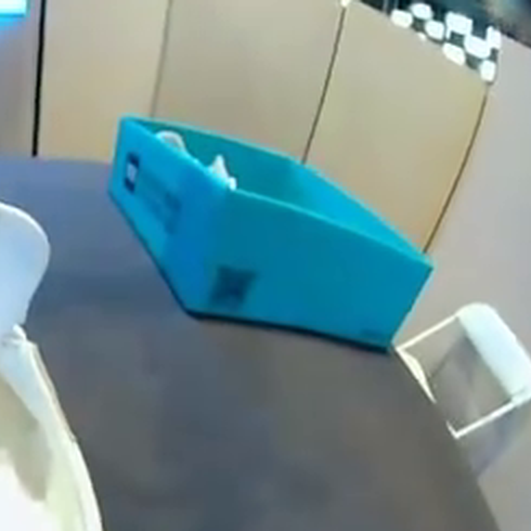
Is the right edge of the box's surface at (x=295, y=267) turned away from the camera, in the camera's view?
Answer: yes
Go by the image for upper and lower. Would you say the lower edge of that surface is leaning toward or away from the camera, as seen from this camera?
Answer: away
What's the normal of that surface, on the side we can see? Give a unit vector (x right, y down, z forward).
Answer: (0.42, 0.49, -0.76)
